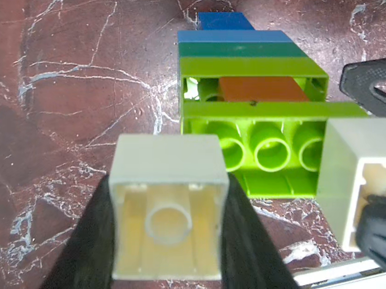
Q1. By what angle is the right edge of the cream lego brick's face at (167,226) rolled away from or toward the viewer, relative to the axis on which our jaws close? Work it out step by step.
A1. Normal (right, down, forward): (0.08, 0.50, -0.87)
Line between the fingertips: (1.00, -0.02, 0.07)
Result: 0 degrees

